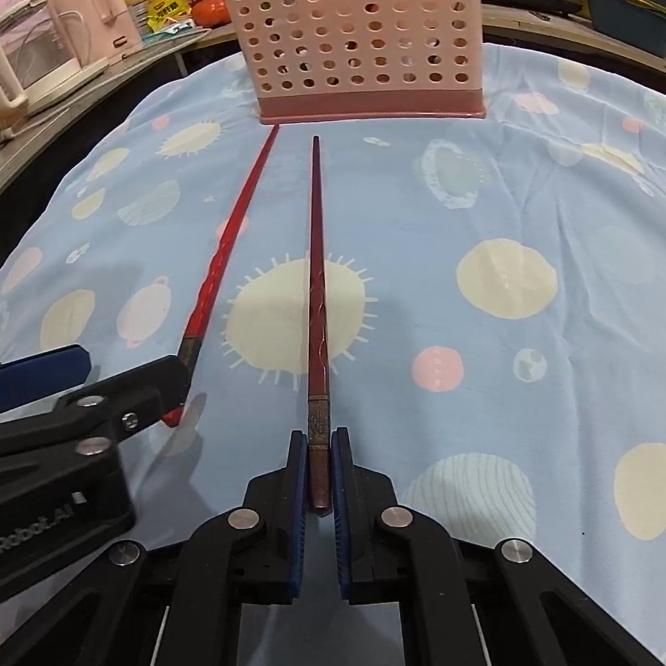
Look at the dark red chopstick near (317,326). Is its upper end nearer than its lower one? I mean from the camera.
No
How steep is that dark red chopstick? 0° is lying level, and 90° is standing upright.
2°
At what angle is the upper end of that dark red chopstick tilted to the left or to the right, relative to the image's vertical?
Left by 1°
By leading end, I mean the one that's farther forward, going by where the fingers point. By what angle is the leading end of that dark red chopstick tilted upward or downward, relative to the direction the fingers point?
Up by 41°
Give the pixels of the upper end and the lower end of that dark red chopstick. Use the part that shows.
(315,136) and (320,516)
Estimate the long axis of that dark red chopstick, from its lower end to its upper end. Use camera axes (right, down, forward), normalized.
[-0.03, -0.80, 0.59]
